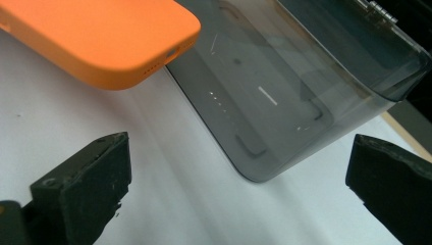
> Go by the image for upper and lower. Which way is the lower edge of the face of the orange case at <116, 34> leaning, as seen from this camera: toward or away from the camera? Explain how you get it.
Normal (right, down, forward): (0.41, -0.57, -0.71)
Result: toward
